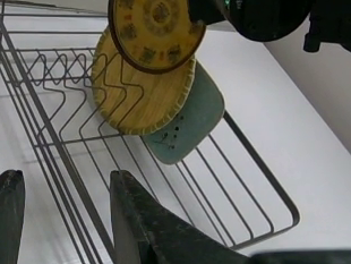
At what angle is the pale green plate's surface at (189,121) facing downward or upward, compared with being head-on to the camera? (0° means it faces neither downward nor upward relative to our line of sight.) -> Down by 3°.
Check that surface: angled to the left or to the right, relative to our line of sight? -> Left.
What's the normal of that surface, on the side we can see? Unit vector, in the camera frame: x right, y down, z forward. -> (-0.64, 0.05, -0.77)
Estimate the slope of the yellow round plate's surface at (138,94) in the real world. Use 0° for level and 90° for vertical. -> 76°.
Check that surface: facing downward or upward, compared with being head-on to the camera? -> Up.
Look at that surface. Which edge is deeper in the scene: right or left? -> Left.
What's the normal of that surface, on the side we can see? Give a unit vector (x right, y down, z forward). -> (-0.60, -0.07, -0.80)
